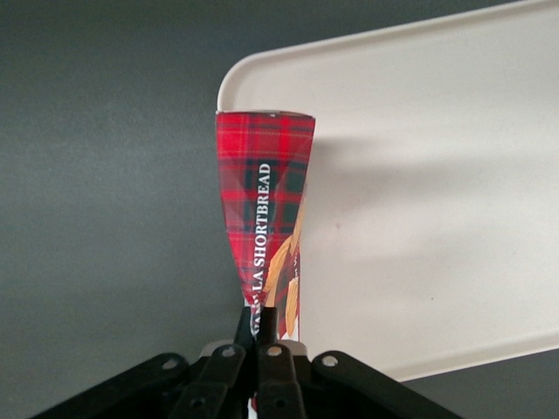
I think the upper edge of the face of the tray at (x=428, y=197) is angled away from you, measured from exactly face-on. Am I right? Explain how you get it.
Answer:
Normal (right, down, forward): (0.04, 0.16, -0.99)
Result: No.
